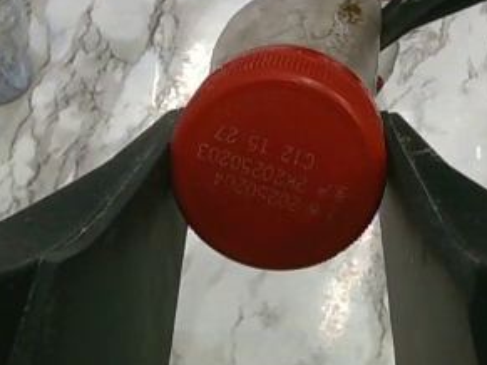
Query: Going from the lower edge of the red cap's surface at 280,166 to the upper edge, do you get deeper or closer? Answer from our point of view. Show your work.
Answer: Normal (right, down, forward): (-0.15, 0.39, -0.91)
Result: Closer
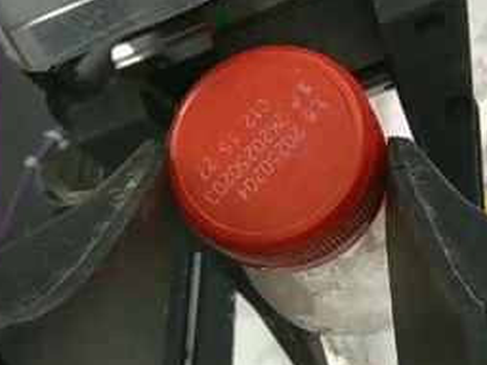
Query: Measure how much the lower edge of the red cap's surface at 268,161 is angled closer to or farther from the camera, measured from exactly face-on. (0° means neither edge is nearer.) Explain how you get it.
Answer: Normal (right, down, forward): (-0.28, -0.25, -0.92)
Result: 17 degrees closer to the camera
